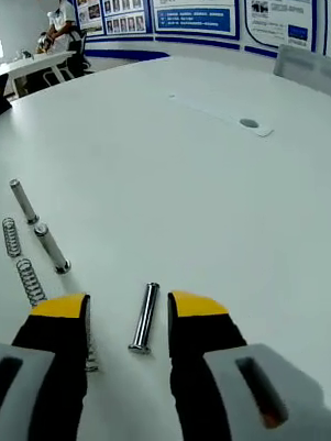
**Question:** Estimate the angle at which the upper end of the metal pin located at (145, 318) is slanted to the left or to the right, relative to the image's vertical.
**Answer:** right by 12 degrees

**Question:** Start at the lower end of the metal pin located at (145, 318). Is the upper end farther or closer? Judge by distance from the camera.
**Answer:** farther

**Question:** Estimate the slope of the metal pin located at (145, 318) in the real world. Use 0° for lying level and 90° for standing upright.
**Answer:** 1 degree

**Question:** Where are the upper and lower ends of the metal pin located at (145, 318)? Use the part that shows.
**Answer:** (153, 282) and (137, 352)

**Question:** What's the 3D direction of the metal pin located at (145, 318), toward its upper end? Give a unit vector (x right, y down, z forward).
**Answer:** [0.11, -0.73, 0.67]

